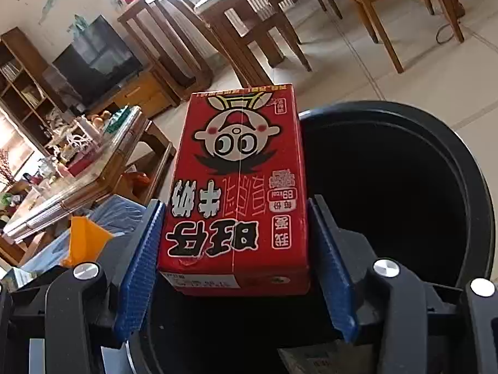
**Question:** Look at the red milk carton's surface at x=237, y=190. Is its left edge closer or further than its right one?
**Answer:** Further.

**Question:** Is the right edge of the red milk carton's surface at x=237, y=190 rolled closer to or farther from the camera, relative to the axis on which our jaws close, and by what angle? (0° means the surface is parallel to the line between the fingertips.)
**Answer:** Closer by 11°.

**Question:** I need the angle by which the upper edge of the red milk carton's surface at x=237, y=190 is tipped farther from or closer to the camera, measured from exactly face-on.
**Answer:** Farther by 29°.

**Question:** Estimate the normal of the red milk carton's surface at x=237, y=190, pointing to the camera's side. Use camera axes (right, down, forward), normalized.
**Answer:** [-0.16, -0.49, -0.86]

